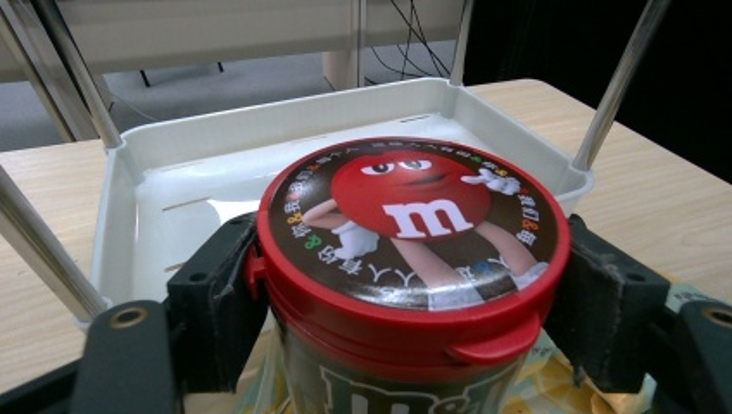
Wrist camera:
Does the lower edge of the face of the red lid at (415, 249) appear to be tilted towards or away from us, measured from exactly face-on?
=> Towards.
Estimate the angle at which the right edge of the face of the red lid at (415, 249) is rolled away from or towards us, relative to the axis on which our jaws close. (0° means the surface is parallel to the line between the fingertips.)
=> Away by 1 degree.
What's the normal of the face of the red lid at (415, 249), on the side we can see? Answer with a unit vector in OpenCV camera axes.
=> x=0.02, y=-0.81, z=-0.59
